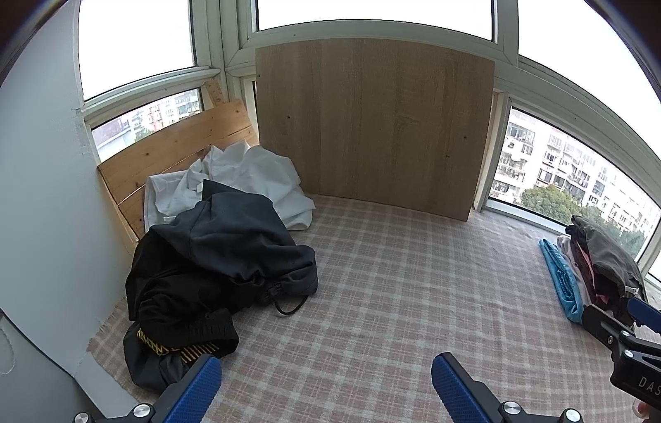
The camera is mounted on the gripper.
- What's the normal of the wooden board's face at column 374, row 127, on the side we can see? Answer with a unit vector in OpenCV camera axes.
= (-0.30, 0.40, -0.87)
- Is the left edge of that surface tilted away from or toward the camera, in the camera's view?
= away
